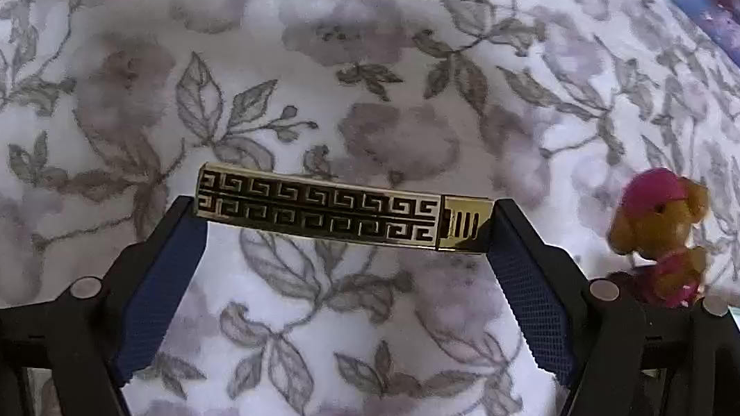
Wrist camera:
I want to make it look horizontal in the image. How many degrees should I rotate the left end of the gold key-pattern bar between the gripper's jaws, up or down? Turn it down by 7°
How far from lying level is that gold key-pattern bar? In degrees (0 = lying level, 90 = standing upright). 5°
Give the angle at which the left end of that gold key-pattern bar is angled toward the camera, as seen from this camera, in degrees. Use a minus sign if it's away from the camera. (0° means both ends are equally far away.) 5
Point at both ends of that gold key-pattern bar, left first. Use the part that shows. (196, 189) and (489, 228)
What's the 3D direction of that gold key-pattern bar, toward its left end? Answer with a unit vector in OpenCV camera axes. x=-0.98, y=-0.12, z=-0.14
